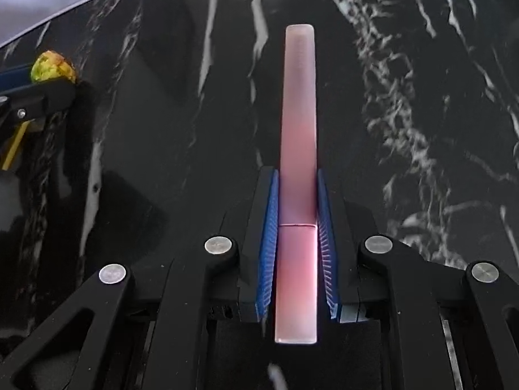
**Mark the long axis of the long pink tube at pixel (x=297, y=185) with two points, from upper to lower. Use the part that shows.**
(x=299, y=25) and (x=294, y=343)

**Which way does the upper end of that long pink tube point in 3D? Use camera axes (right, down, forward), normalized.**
[0.07, -0.94, 0.33]

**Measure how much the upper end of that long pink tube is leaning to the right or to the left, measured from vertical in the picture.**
1° to the right

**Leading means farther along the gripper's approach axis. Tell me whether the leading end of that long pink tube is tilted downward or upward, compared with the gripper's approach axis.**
upward

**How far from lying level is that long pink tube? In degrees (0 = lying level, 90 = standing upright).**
3°

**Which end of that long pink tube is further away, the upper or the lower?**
the upper end

